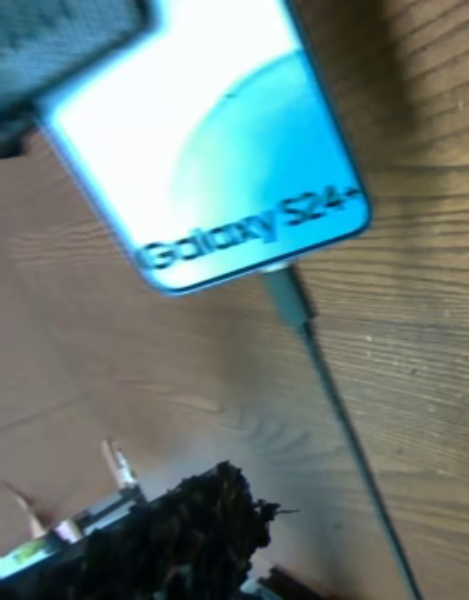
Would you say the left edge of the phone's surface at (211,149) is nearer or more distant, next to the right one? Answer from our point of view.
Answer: More distant.
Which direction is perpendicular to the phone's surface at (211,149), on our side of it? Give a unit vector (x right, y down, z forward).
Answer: x=-0.32, y=0.38, z=-0.87
